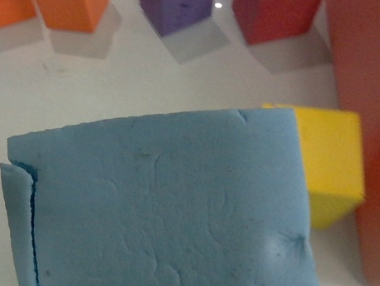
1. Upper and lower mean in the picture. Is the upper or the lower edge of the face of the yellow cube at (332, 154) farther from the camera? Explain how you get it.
Normal (right, down, forward): [0.00, -0.52, -0.85]
Result: The upper edge.
